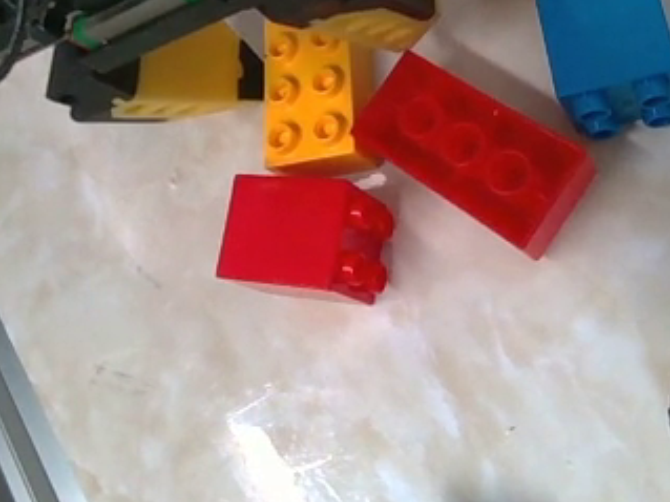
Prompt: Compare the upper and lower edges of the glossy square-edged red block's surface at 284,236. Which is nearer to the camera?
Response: Lower.

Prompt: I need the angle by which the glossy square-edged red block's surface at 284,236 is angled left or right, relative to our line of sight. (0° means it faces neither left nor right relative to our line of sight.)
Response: Left by 29°.

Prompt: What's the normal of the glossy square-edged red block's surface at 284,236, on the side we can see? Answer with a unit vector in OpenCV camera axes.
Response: [-0.43, -0.17, -0.89]

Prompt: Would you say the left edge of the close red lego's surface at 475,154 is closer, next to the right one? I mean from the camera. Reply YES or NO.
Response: NO

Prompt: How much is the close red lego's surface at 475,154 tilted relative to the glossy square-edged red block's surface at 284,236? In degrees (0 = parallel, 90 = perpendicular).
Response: 3°.

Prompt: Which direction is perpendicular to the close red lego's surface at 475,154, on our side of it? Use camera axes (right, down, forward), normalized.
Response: [-0.46, -0.15, -0.88]

